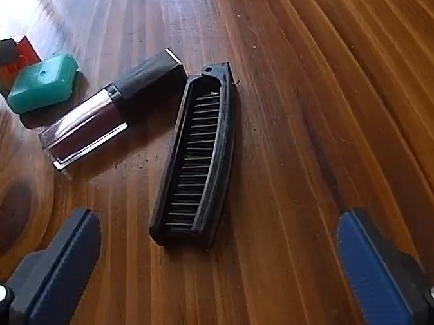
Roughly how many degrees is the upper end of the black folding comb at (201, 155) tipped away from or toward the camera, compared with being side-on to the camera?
38° away from the camera
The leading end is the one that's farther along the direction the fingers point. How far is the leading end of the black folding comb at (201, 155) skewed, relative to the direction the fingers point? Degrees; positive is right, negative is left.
7
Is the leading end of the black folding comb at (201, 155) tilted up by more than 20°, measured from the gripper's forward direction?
yes
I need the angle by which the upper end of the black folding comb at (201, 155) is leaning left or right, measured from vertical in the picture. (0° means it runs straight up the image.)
9° right
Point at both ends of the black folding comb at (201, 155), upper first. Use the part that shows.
(216, 60) and (186, 250)
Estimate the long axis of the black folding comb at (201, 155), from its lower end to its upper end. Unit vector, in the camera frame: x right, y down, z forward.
(0.11, -0.82, 0.57)
